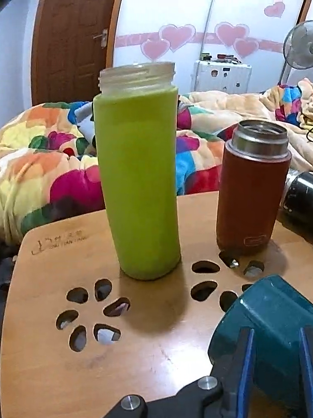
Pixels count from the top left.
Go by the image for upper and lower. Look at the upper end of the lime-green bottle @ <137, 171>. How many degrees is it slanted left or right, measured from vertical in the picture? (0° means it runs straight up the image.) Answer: left by 4°
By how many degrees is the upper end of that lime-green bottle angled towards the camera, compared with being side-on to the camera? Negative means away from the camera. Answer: 29
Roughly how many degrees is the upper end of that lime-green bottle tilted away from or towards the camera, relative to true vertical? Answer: away from the camera by 1°
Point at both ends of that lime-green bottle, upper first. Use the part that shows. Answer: <138, 64> and <154, 278>
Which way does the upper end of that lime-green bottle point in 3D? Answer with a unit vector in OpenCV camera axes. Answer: x=-0.10, y=-0.83, z=-0.55
